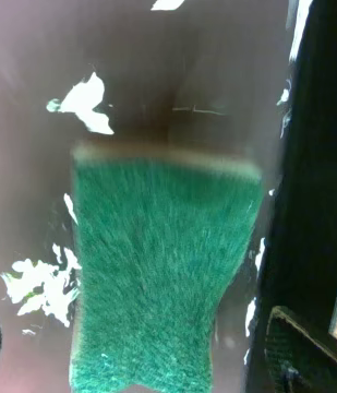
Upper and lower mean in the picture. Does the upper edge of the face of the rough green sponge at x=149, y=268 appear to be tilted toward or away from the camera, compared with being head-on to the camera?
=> Toward the camera.
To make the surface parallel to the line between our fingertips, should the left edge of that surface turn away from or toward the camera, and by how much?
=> Turn it 4° toward the camera.
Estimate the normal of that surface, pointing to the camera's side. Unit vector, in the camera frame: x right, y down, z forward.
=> x=0.02, y=0.27, z=-0.96
